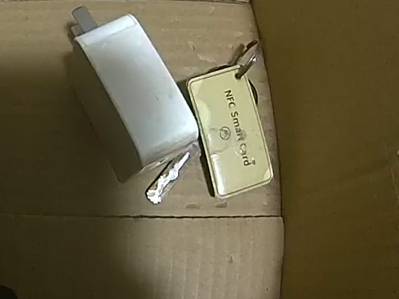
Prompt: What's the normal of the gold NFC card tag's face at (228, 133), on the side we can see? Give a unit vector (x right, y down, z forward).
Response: x=0.36, y=-0.14, z=-0.92

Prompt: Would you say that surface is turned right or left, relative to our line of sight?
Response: Right

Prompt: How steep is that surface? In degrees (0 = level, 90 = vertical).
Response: 10 degrees

